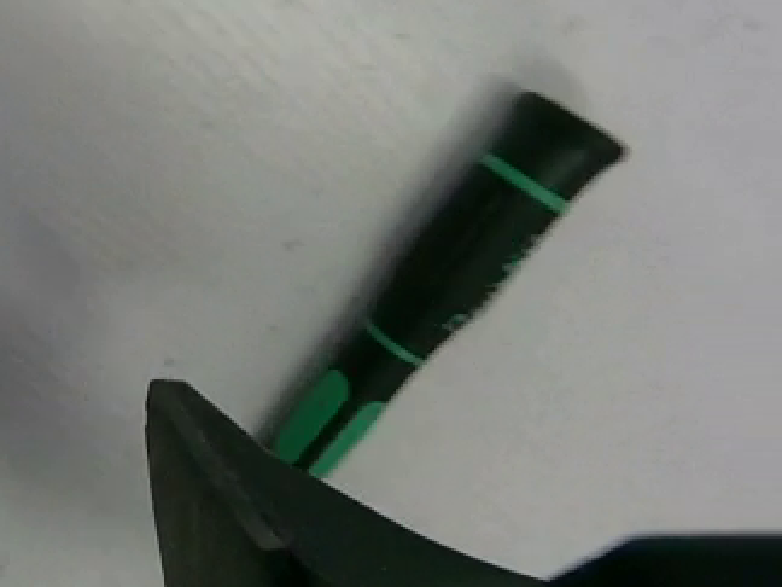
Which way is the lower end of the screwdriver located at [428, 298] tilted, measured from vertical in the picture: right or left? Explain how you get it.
Ends: lower [289, 464]; upper [579, 117]
Result: left
